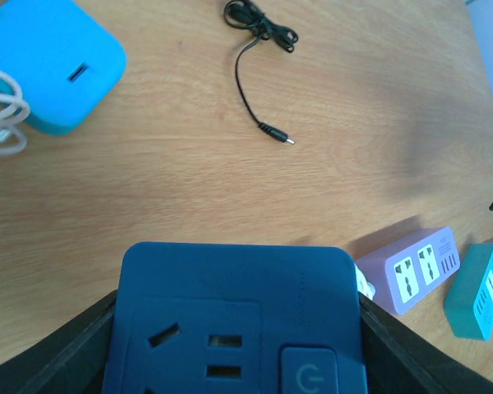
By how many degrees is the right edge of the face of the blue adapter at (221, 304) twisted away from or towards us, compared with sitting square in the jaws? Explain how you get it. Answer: Normal (right, down, forward): x=0.00, y=-0.37, z=-0.93
Line between the fingertips: x=1.00, y=0.01, z=0.03
Result: Towards us by 2 degrees
